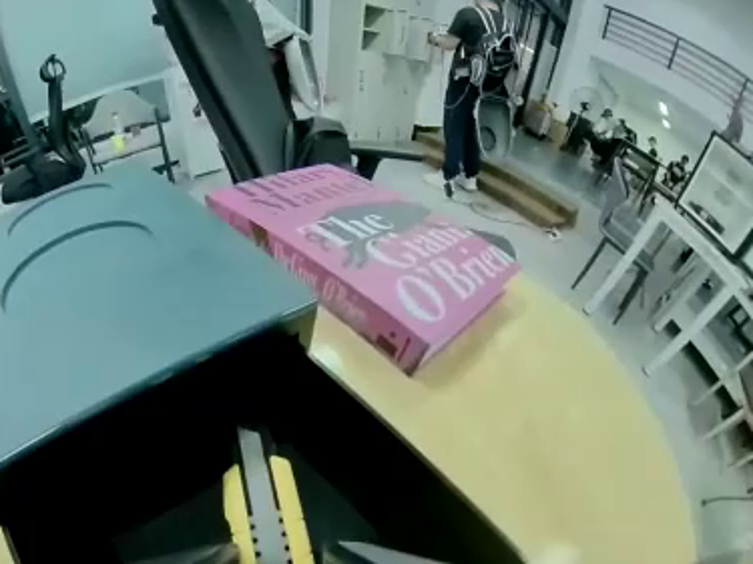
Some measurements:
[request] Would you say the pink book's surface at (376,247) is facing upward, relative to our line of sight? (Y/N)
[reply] Y
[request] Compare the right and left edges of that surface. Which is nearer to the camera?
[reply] left
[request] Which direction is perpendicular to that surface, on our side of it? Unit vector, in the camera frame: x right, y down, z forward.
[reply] x=0.25, y=-0.79, z=-0.56
